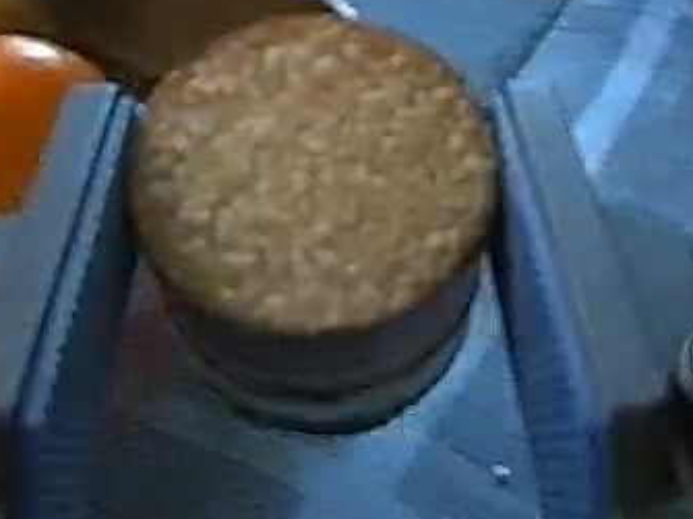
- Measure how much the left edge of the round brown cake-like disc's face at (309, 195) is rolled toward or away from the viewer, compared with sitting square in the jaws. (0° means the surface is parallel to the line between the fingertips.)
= away from the viewer by 4°
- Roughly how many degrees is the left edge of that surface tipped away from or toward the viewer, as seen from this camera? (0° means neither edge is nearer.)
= away from the viewer by 3°
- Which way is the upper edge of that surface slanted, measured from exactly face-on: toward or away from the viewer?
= away from the viewer
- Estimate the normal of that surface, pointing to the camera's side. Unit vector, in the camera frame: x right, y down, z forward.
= (-0.03, -0.41, -0.91)
